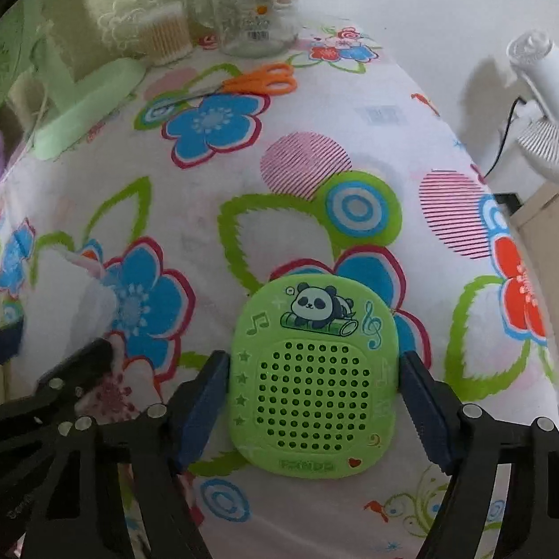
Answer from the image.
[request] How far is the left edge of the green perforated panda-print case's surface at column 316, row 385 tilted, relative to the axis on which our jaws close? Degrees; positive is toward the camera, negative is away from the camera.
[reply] 1
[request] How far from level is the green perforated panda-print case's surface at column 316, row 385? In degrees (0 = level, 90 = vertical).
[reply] 0 degrees.
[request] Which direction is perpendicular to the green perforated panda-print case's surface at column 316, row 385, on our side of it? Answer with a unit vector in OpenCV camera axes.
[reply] [-0.10, -0.31, -0.95]
